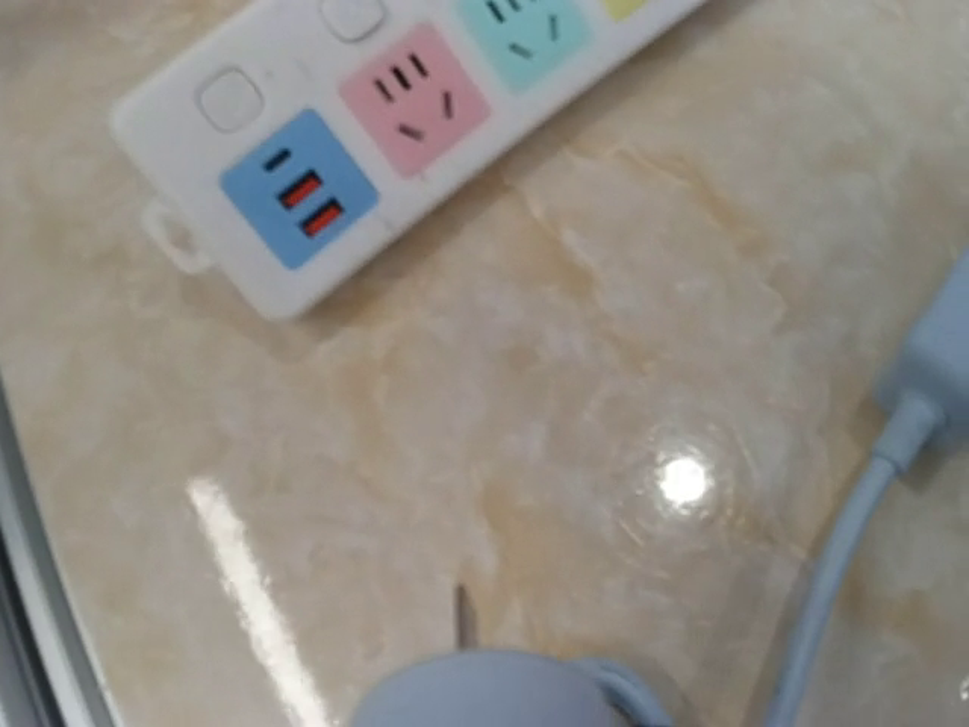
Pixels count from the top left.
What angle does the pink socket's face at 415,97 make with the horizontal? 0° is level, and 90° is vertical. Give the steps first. Normal (right, down, forward): (0.40, 0.30, -0.87)
Up: (-0.17, -0.35, -0.92)
Result: 51°.
